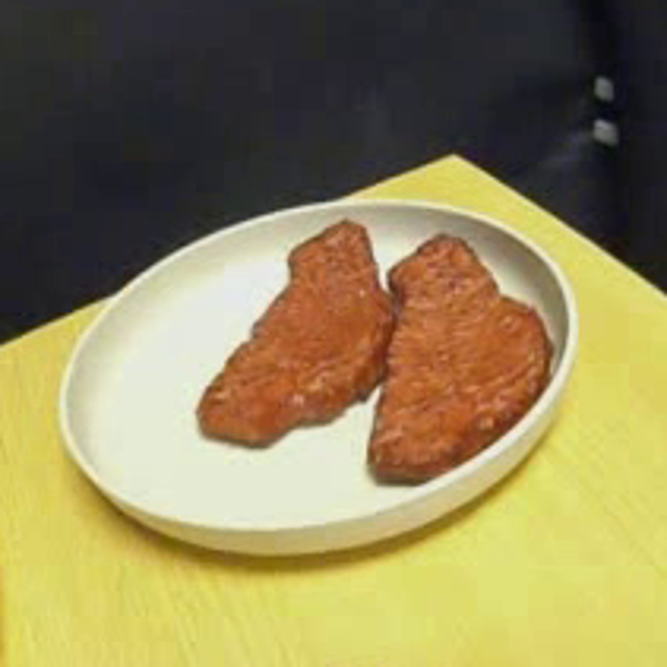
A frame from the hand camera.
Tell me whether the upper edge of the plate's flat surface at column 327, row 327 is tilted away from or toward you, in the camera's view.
away
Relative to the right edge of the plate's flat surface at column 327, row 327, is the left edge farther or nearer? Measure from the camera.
farther
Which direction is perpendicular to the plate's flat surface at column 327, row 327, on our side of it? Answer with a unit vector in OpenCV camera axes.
[-0.33, -0.72, -0.62]
